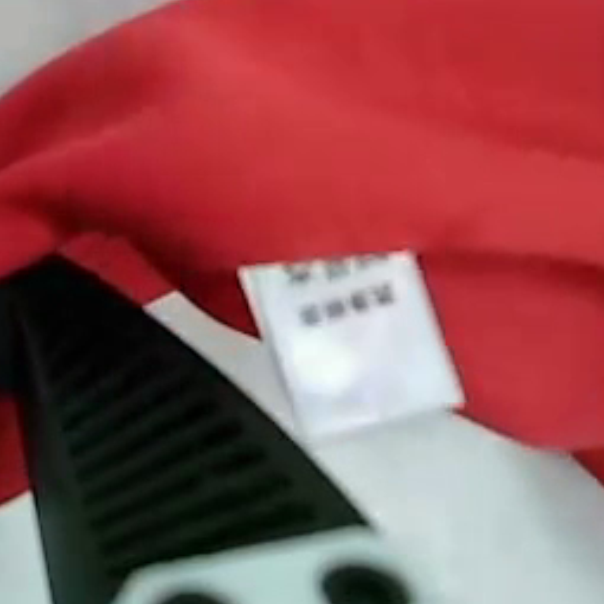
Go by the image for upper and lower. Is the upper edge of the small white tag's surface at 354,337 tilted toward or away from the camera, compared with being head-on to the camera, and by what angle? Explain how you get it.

Normal (right, down, forward): [0.32, 0.24, -0.92]
Result: 17 deg toward

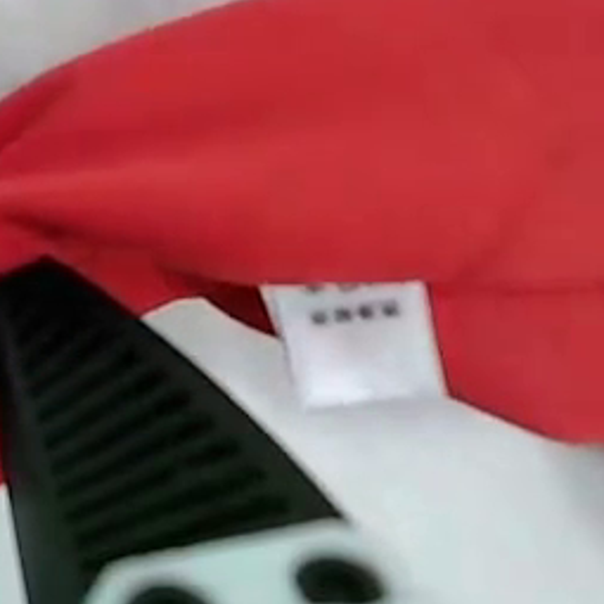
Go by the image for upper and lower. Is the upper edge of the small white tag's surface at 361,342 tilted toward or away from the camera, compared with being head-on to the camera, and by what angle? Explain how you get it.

Normal (right, down, forward): [0.23, 0.47, -0.85]
Result: 31 deg toward

